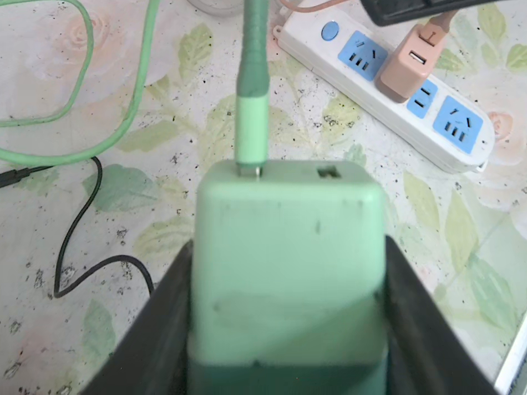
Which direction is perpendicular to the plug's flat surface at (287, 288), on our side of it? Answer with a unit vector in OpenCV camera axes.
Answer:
(-0.03, 0.26, -0.97)
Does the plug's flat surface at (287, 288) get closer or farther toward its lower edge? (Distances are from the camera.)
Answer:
Farther
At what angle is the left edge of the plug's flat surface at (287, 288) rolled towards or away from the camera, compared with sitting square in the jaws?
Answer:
Towards by 1 degree
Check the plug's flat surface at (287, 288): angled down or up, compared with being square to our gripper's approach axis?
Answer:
Up
